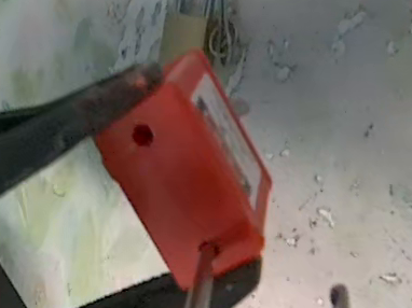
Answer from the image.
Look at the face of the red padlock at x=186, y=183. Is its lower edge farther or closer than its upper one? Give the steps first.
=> Normal (right, down, forward): [-0.07, 0.24, -0.97]
Result: farther
